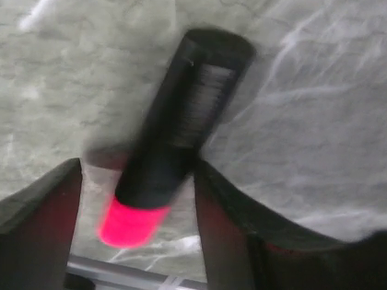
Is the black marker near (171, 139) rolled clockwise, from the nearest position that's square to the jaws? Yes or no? yes
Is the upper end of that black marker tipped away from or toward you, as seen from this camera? toward me
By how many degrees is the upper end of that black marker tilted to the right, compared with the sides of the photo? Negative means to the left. 26
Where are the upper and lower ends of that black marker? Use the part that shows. (224, 29) and (118, 249)
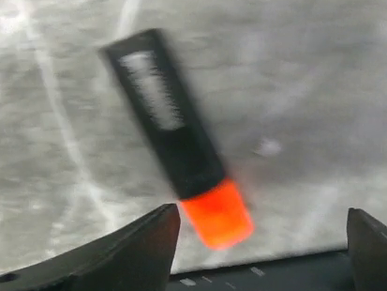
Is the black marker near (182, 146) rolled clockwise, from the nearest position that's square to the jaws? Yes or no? no
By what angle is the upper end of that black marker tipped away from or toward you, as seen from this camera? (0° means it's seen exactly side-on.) toward me by 22°
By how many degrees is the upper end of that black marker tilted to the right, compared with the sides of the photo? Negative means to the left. -27
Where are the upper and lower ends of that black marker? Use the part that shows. (128, 37) and (232, 245)
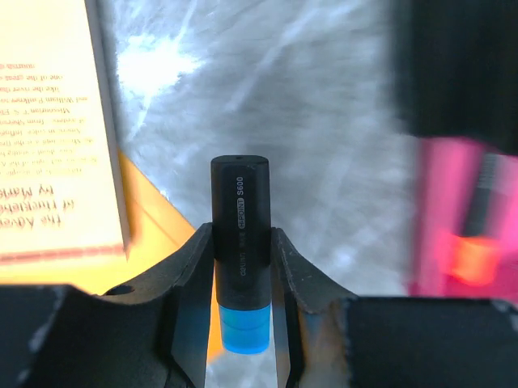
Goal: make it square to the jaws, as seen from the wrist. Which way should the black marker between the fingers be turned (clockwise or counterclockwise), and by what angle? turn it clockwise by 1°
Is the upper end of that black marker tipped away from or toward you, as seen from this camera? toward me
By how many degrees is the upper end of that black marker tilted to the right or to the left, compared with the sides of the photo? to the left by 1°
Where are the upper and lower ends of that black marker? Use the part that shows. (241, 155) and (244, 354)
